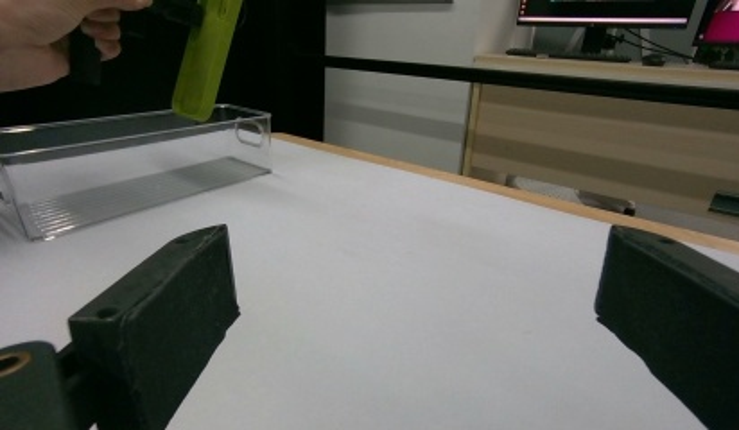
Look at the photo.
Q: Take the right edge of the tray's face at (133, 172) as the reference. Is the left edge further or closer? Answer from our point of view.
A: closer
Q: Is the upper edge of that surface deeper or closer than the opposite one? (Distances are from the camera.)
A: closer
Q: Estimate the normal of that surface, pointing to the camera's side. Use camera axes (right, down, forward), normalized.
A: [0.80, 0.27, -0.53]
